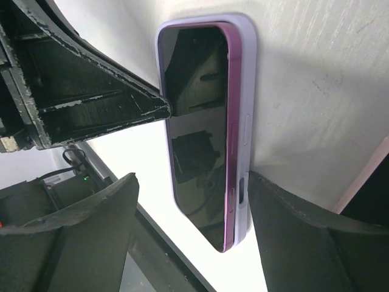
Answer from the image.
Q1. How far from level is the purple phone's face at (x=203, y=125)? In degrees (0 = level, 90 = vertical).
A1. 5°.

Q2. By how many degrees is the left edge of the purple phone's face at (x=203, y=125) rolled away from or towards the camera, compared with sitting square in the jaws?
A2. 51° away from the camera.

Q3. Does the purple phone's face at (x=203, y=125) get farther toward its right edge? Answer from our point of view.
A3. No.

